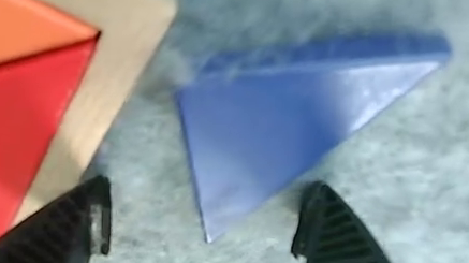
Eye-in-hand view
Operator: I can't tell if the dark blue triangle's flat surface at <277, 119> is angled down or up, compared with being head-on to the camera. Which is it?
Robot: down
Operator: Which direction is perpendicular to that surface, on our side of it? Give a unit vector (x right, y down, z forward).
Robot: (0.05, 0.61, -0.79)
